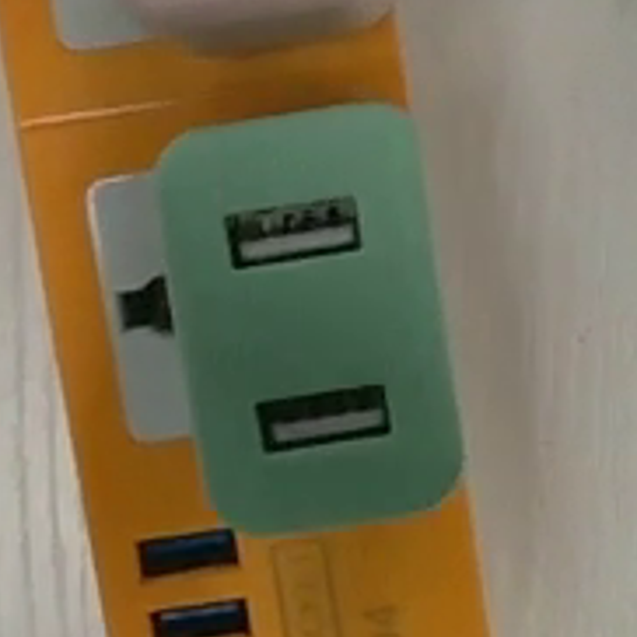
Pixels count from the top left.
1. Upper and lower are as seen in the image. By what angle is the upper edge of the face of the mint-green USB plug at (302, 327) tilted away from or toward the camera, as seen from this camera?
7 degrees toward
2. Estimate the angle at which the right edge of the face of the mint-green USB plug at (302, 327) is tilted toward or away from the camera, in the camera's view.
2 degrees toward
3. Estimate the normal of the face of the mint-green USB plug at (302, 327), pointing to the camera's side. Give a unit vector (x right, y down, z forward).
(-0.03, 0.12, -0.99)
